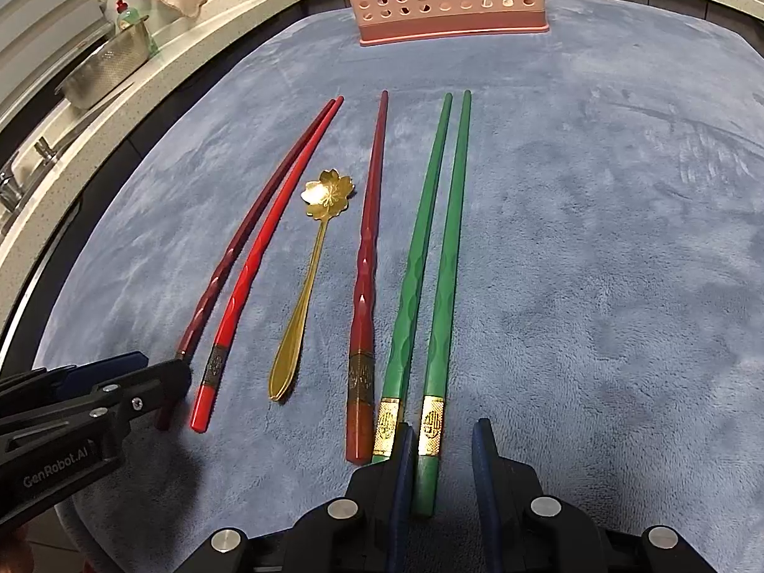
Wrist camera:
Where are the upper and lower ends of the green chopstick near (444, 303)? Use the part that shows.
(467, 90) and (422, 517)
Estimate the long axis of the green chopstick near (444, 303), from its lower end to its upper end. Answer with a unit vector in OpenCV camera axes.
x=0.17, y=-0.82, z=0.54
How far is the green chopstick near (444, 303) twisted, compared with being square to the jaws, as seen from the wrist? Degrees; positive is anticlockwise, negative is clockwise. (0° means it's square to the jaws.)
-7
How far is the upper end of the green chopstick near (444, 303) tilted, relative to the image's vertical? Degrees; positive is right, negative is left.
6
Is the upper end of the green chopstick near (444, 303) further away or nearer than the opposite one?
Further away.
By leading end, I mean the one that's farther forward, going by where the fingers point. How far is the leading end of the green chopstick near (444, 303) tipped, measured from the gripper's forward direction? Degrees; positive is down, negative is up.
-49
